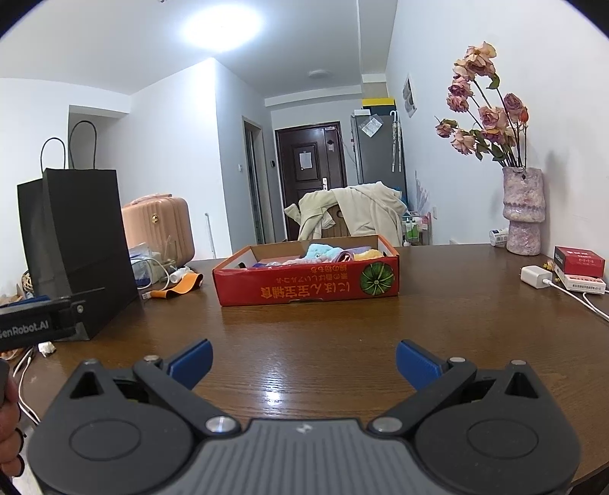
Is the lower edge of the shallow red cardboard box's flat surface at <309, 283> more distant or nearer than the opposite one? More distant.
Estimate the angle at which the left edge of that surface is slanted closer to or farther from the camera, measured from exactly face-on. 7 degrees farther.
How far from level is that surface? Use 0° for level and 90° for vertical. 89 degrees.
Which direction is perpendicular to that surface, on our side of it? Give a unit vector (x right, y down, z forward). x=-0.13, y=0.24, z=-0.96
